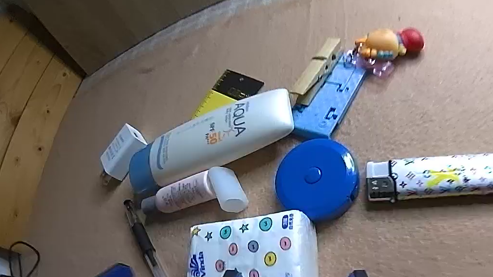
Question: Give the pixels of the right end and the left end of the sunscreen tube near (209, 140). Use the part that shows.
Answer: (293, 106) and (128, 178)

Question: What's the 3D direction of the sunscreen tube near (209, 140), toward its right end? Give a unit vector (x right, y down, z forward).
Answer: x=0.88, y=-0.33, z=-0.35

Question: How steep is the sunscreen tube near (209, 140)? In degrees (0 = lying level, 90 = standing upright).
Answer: 2 degrees.

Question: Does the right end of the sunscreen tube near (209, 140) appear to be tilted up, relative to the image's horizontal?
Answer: Yes.

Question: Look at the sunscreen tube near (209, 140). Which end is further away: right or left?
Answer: The left end.

